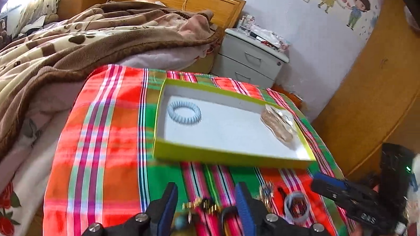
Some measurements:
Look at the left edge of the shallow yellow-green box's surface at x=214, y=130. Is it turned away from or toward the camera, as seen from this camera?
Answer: Toward.
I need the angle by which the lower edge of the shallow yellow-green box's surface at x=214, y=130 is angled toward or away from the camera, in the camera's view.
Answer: 46 degrees toward.
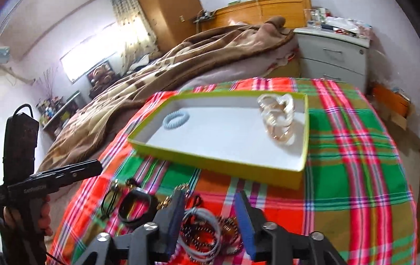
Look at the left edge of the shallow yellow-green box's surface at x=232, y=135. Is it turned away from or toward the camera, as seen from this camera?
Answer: Away.
